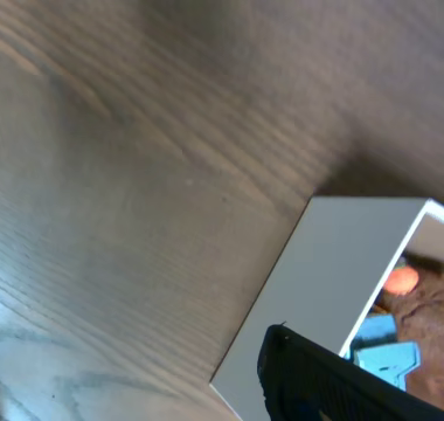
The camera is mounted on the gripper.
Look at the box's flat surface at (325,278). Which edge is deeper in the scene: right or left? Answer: left
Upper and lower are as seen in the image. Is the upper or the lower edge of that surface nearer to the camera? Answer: lower
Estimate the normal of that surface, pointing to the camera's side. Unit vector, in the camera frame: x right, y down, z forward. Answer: (-0.79, -0.48, -0.38)
